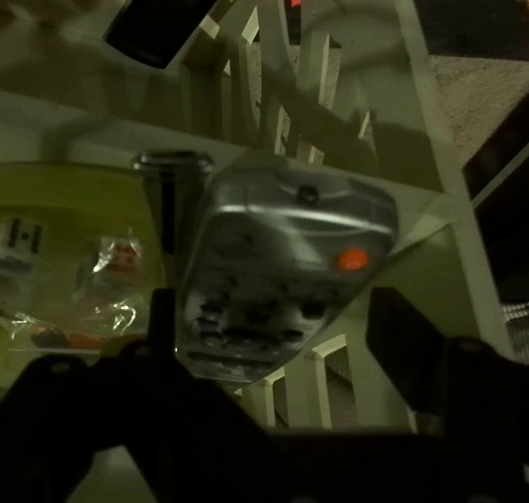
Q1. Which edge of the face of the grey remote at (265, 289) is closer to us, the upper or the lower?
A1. upper

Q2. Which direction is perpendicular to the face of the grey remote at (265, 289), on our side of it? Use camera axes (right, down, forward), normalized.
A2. [-0.03, 0.84, -0.53]

